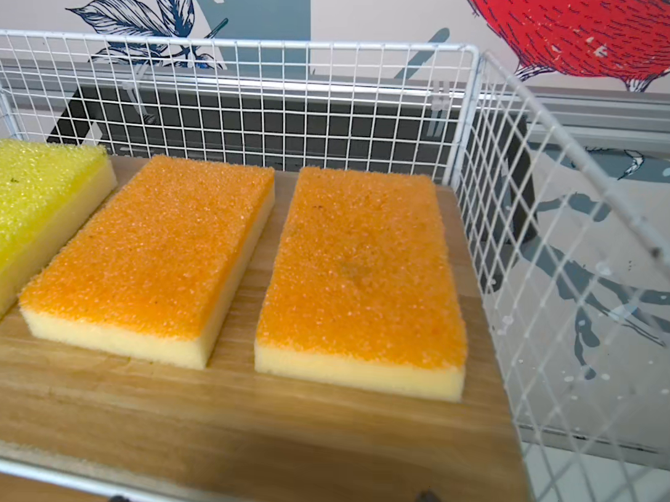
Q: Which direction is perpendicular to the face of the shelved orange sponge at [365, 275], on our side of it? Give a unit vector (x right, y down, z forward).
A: x=0.09, y=-0.80, z=-0.59
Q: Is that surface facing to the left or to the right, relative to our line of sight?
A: Right
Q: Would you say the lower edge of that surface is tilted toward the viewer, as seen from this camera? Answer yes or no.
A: Yes
